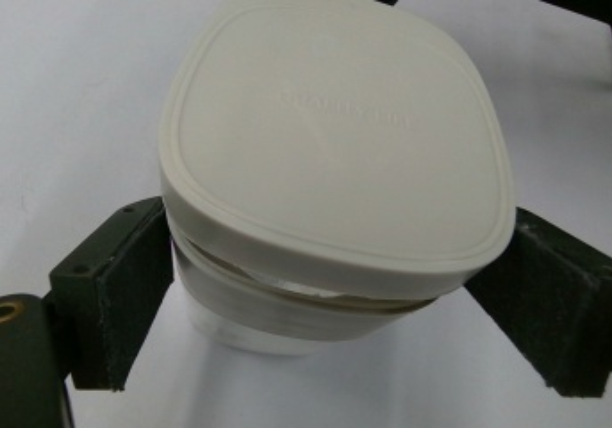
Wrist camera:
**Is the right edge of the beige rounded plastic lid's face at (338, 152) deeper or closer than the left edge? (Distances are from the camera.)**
Deeper.

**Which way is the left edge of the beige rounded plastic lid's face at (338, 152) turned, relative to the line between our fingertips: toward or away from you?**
Toward me.

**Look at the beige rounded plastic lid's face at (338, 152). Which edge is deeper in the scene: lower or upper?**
The upper edge.

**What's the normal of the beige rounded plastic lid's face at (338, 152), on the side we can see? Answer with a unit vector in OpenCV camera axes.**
x=0.22, y=-0.45, z=-0.87

